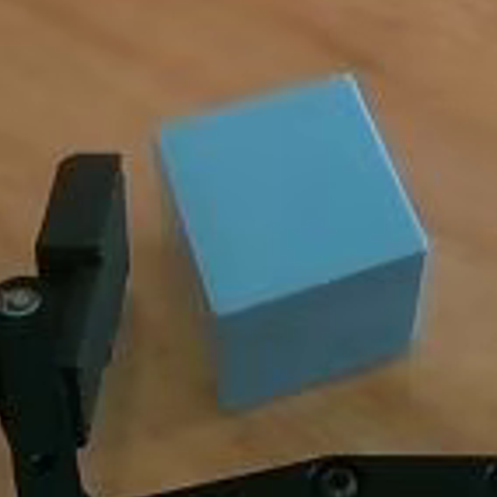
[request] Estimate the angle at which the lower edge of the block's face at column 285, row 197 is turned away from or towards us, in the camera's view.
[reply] towards by 31°
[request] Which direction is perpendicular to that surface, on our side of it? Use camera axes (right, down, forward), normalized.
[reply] x=-0.03, y=-0.48, z=-0.87
